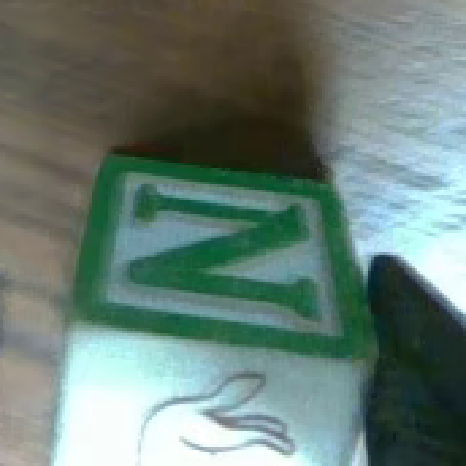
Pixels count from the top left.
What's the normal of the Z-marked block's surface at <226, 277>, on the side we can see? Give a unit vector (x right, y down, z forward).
x=0.14, y=-0.76, z=-0.63
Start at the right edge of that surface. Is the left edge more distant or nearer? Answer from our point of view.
Nearer.
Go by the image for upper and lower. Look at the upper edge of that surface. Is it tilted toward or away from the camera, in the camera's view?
Away.
